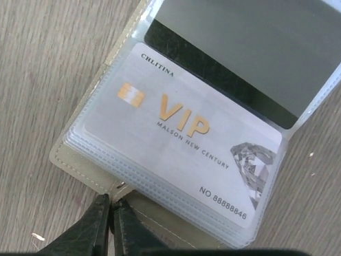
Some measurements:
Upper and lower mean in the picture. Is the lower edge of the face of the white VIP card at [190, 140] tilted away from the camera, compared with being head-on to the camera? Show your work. Normal (right, down, forward): (0.36, -0.26, -0.90)
Result: nope
